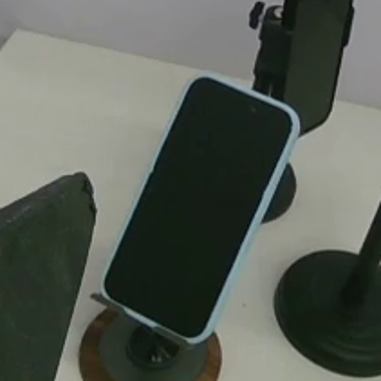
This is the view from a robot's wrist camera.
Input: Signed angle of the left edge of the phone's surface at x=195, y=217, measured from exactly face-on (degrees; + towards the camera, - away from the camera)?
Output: -19
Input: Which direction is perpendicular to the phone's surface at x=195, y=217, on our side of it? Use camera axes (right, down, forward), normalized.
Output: (-0.34, -0.01, -0.94)
